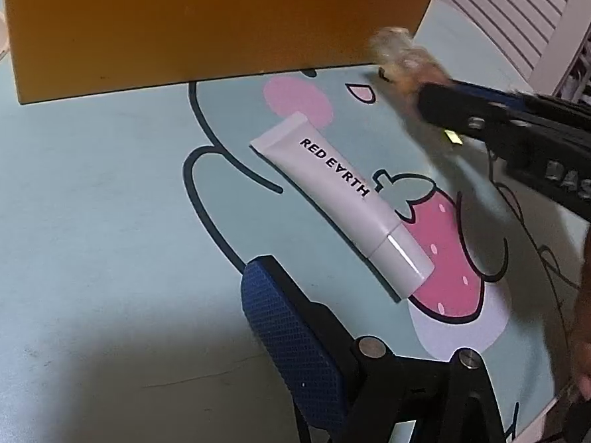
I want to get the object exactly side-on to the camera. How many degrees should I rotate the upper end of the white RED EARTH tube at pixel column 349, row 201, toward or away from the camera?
Turn it toward the camera by 12°
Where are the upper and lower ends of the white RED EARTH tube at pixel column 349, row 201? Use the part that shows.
column 267, row 122 and column 422, row 284
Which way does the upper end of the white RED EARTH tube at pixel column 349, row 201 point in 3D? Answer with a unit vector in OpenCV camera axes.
x=-0.67, y=-0.70, z=0.25
